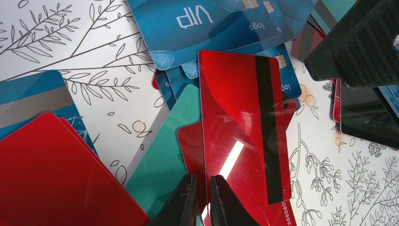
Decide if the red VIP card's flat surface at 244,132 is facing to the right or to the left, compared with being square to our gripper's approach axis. right
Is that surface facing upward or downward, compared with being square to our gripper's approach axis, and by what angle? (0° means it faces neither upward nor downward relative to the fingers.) up by 32 degrees
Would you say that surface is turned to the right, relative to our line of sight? yes
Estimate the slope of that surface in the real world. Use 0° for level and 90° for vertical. 1 degree
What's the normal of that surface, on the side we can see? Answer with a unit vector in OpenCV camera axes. x=0.37, y=-0.11, z=-0.92
